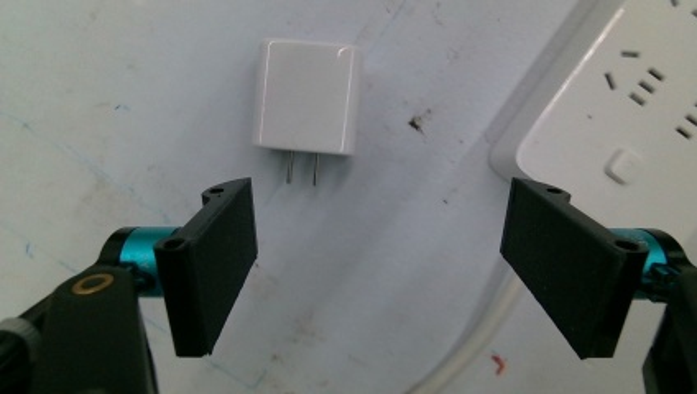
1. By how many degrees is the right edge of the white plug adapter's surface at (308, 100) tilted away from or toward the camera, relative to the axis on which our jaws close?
Toward the camera by 2 degrees
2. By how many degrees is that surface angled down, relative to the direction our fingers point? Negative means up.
-12
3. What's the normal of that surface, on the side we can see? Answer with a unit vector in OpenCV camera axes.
x=-0.03, y=0.11, z=-0.99
